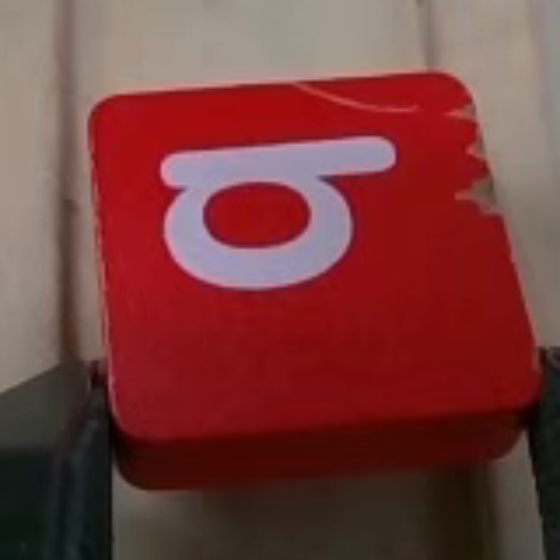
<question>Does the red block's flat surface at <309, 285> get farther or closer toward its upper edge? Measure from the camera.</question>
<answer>Farther</answer>
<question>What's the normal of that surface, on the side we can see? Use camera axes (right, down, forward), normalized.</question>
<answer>(0.02, -0.48, -0.88)</answer>
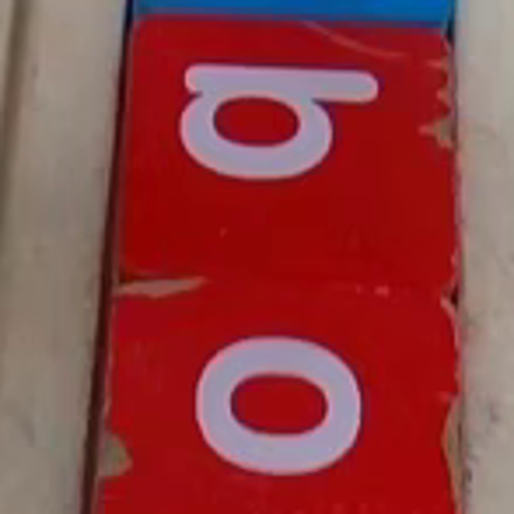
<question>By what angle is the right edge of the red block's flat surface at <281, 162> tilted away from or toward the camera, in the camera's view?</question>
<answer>9° away</answer>
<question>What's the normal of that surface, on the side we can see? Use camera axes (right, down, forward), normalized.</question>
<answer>(0.09, -0.66, -0.75)</answer>
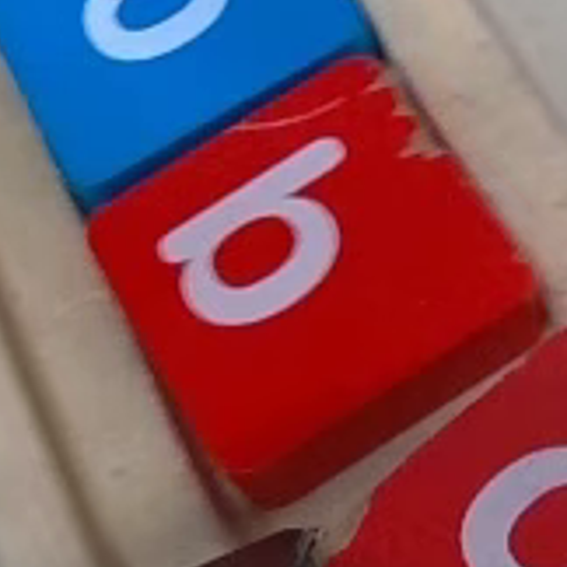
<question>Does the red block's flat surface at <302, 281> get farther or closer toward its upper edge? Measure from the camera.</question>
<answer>Farther</answer>
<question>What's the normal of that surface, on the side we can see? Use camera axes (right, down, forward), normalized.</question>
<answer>(-0.26, -0.48, -0.84)</answer>
